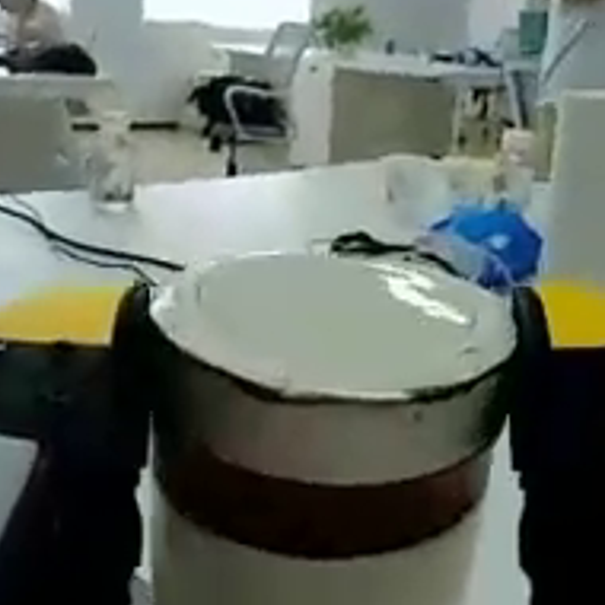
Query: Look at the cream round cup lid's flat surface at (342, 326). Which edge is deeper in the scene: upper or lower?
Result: The upper edge
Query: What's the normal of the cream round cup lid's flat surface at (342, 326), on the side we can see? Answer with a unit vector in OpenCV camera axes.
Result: x=0.07, y=-0.85, z=-0.53
